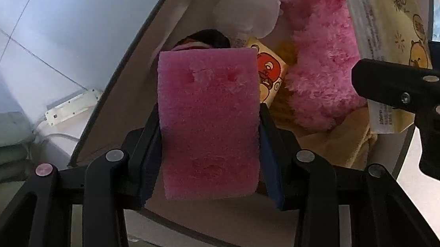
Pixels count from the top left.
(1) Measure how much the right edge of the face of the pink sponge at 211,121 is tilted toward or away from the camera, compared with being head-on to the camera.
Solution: Away by 6°
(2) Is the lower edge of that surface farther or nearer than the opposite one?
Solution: Farther
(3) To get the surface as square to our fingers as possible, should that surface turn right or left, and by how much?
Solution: Turn it left by 6°
